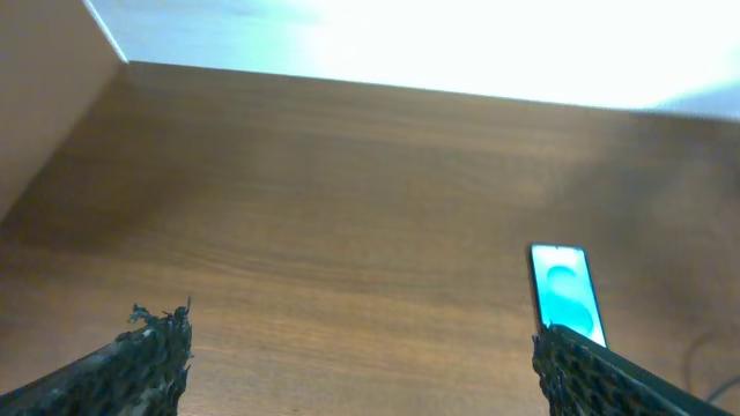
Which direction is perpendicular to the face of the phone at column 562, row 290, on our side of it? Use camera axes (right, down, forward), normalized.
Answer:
(0.02, -0.55, -0.84)
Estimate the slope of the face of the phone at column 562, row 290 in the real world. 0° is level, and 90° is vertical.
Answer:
0°
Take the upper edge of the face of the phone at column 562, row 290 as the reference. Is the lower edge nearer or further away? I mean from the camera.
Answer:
nearer
